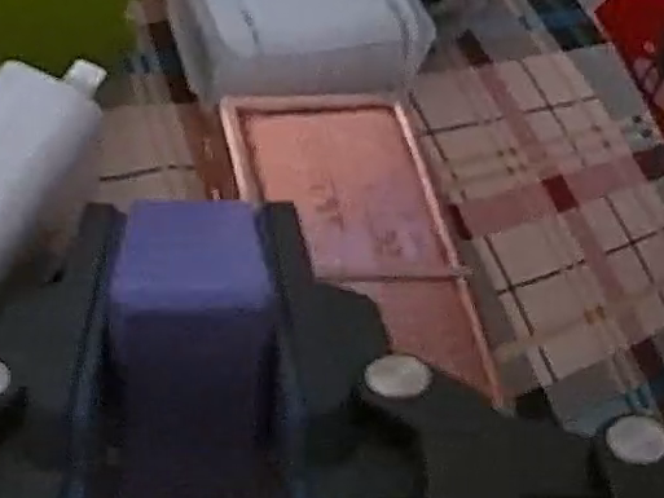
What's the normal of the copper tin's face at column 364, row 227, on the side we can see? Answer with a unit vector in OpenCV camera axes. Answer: x=0.29, y=-0.45, z=-0.84
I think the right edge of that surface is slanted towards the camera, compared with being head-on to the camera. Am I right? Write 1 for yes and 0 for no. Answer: 0
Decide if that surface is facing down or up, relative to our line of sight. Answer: up
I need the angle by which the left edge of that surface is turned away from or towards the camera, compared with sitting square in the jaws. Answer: 8 degrees towards
